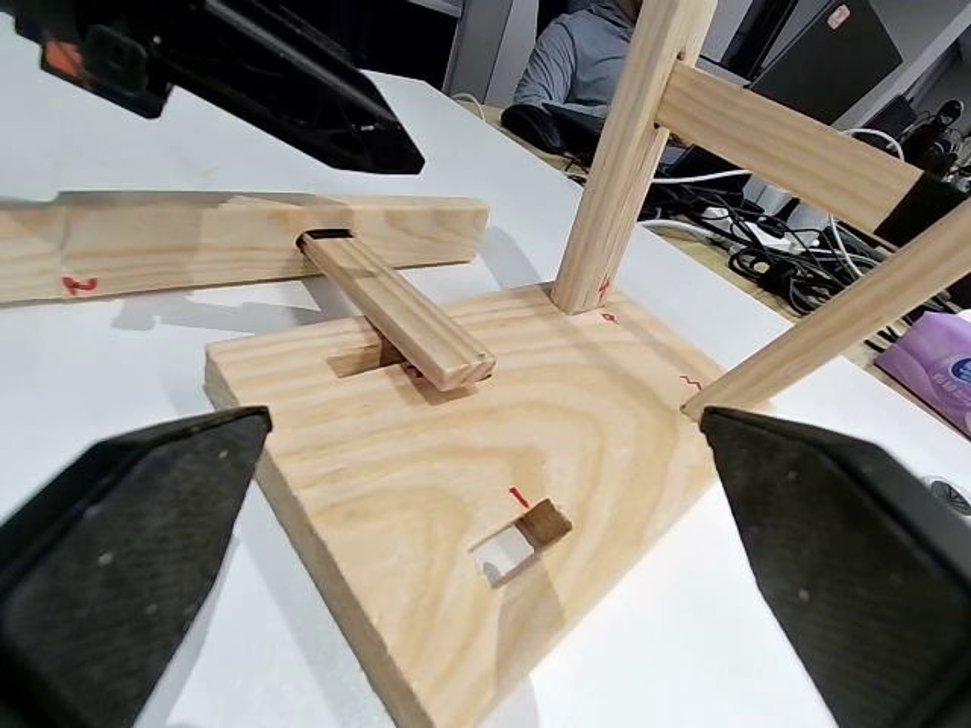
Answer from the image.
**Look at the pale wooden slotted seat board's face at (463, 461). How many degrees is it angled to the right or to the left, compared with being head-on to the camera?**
Right by 20 deg.

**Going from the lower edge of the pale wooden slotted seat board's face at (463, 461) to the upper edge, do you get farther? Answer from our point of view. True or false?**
True.

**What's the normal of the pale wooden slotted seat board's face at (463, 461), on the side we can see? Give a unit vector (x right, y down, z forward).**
x=0.30, y=-0.74, z=-0.60

